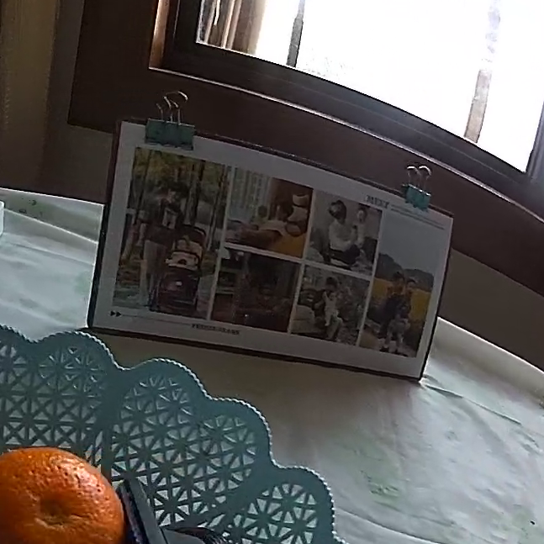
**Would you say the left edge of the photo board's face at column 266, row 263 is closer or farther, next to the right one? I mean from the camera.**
closer

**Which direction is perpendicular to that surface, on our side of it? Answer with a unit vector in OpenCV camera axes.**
(0.41, 0.13, -0.90)

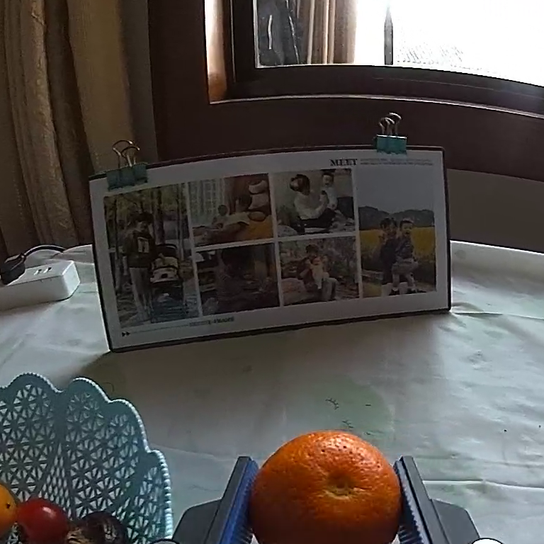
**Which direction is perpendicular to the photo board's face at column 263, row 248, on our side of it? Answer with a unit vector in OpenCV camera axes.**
(0.07, 0.11, -0.99)

